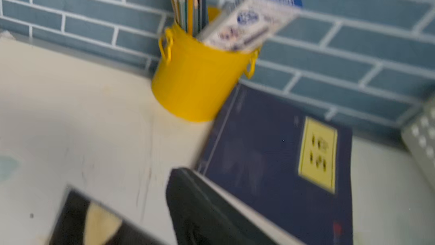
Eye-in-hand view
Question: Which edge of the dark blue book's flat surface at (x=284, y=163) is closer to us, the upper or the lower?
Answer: lower

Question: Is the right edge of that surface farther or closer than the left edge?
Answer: farther

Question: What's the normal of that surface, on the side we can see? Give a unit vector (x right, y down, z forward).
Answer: x=0.37, y=-0.60, z=-0.71

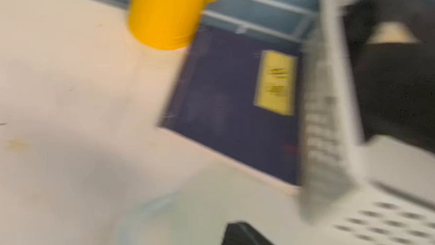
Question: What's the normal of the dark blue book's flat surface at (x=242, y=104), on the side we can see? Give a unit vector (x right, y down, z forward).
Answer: x=0.33, y=-0.55, z=-0.77

